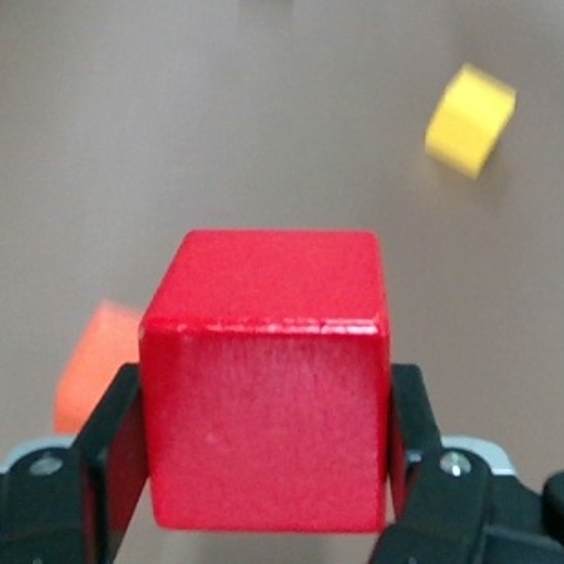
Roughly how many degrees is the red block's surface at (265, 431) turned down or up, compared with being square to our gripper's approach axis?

4 degrees down

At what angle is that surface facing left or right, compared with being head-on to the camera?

6 degrees left

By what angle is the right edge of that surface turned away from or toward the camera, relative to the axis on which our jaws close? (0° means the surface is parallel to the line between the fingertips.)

2 degrees toward

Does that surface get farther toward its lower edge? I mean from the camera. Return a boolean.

true

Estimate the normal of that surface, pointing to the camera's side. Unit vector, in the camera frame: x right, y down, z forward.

x=-0.07, y=0.36, z=-0.93

